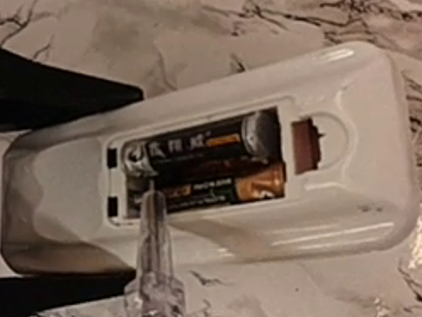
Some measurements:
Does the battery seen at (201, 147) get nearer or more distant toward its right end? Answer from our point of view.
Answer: nearer
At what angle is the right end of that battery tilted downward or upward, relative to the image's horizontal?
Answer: upward by 11°
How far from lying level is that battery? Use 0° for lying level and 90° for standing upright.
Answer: 15°
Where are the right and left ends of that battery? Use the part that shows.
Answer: (280, 130) and (122, 162)
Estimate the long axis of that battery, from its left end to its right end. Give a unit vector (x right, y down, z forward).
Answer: [0.83, -0.15, -0.54]
